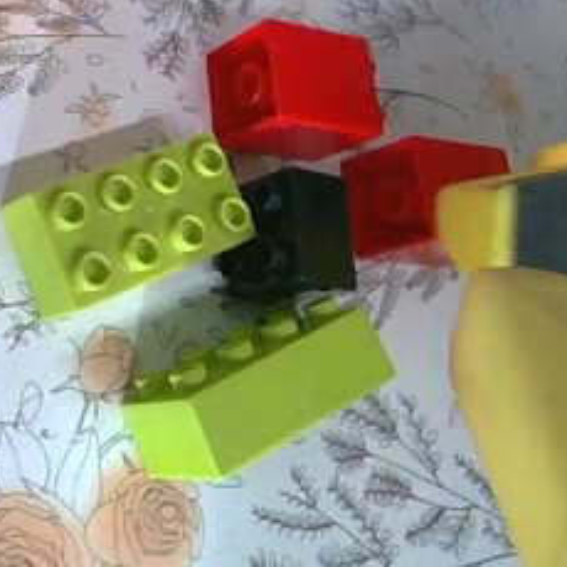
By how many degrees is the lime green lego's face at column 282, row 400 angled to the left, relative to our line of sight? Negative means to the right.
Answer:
-38
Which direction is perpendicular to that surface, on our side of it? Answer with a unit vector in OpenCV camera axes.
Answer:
x=0.62, y=-0.18, z=-0.76
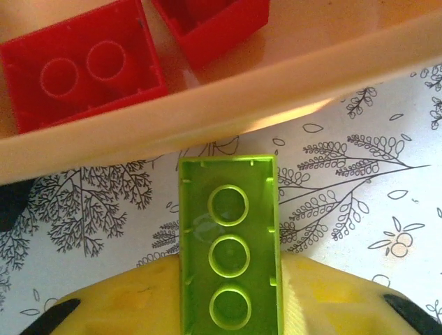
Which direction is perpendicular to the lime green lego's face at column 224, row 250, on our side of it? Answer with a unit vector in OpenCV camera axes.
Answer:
x=-0.15, y=-0.13, z=-0.98
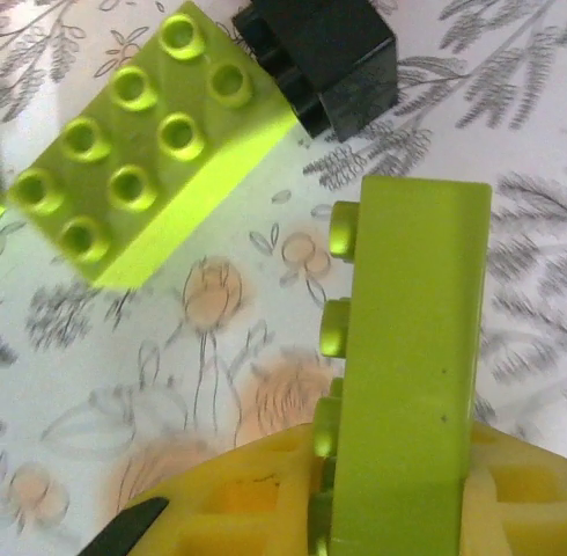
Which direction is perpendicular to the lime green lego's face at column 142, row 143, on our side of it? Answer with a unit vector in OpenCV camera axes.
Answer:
x=-0.26, y=0.00, z=-0.97
